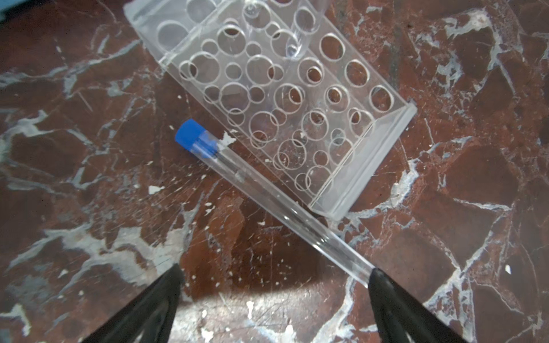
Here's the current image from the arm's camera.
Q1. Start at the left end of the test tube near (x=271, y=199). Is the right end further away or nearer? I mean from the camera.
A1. further away

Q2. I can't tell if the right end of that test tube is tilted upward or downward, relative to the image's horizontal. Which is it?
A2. downward

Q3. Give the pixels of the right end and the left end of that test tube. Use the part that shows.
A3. (x=372, y=278) and (x=180, y=126)

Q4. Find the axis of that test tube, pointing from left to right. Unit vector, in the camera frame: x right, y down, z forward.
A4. [0.79, 0.60, 0.14]

